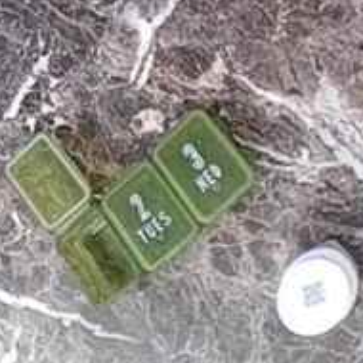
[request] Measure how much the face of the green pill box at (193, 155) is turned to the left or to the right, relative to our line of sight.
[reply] to the left by 16 degrees
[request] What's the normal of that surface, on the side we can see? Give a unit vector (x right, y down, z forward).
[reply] x=-0.29, y=-0.04, z=-0.95
